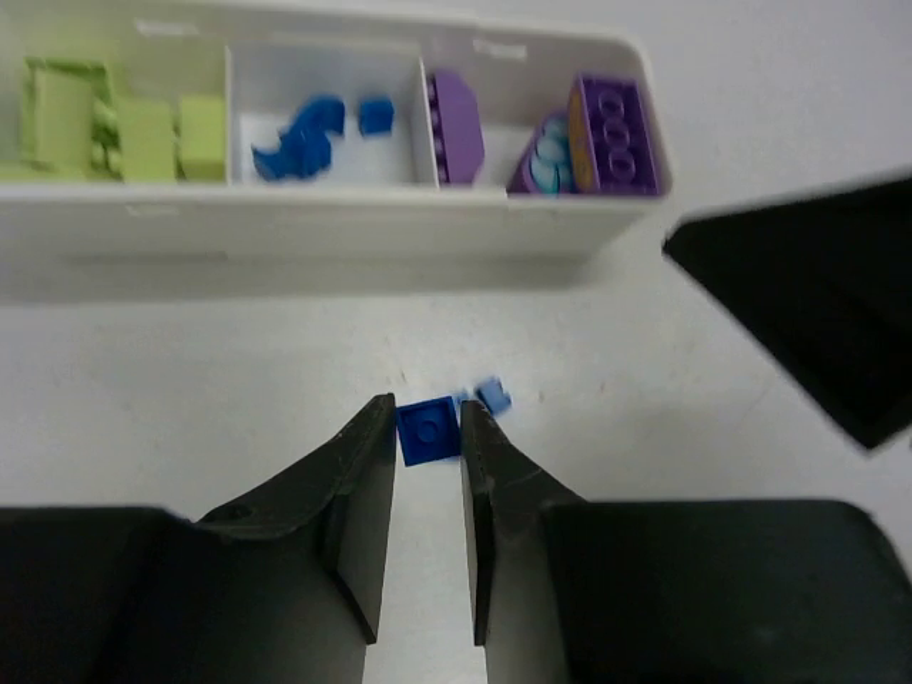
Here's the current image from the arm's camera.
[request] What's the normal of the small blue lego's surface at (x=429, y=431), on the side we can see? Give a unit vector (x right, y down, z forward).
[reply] x=-0.04, y=-0.16, z=-0.99
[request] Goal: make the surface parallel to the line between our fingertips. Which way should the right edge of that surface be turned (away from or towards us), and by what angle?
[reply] Turn it 2 degrees away from us
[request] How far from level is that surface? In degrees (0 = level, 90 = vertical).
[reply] 17 degrees
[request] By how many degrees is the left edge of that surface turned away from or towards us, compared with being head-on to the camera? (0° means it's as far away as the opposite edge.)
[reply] 5 degrees away
